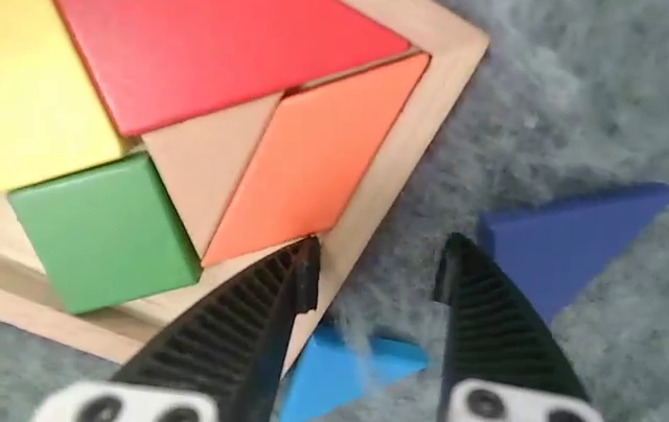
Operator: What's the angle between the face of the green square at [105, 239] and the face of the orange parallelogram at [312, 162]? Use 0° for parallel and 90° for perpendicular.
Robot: 2 degrees
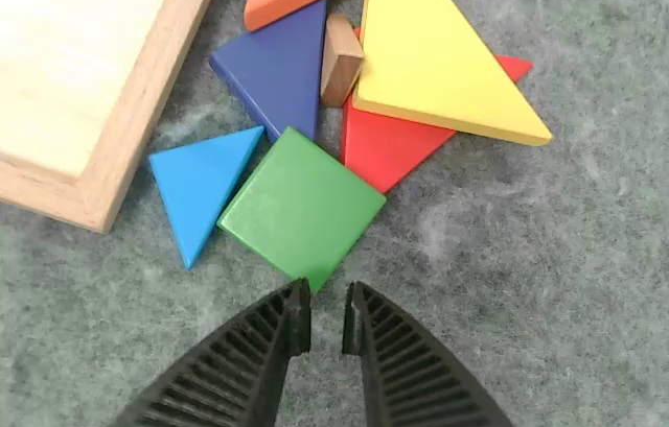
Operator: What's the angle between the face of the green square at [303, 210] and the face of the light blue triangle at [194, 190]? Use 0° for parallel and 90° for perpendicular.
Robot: 4 degrees
